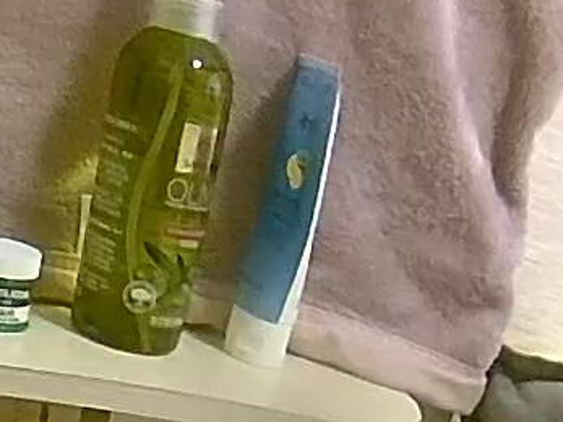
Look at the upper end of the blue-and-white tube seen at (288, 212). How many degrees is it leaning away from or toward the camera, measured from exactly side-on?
1 degree toward
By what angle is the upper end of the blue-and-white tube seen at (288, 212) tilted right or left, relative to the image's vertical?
14 degrees right
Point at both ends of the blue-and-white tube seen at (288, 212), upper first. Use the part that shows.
(324, 62) and (248, 363)
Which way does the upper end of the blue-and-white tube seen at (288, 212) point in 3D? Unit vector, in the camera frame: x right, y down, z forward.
x=0.29, y=-0.96, z=-0.03
